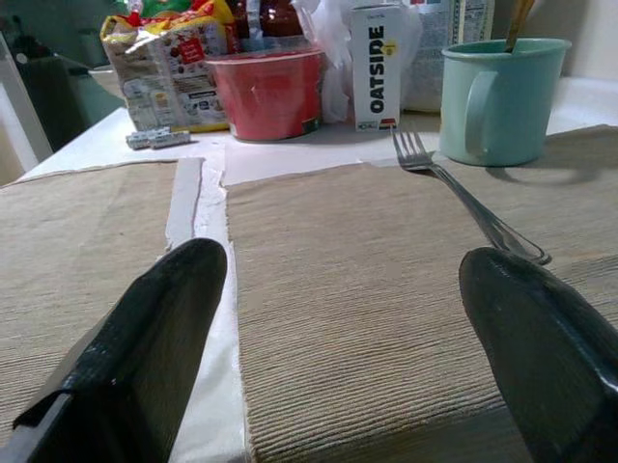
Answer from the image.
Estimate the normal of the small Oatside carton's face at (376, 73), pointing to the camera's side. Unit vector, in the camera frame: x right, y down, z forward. [-0.15, 0.59, -0.79]
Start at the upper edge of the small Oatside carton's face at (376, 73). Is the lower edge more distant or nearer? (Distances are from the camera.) More distant.
